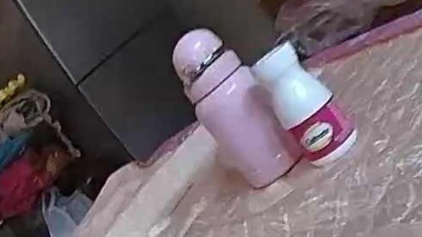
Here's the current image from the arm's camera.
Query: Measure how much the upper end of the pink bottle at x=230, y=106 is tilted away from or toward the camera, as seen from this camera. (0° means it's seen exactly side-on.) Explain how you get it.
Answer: Ends: upper x=184, y=34; lower x=279, y=178
Axis, lower to upper (right, down, forward): x=-0.59, y=-0.81, z=-0.06
Result: Toward by 4°
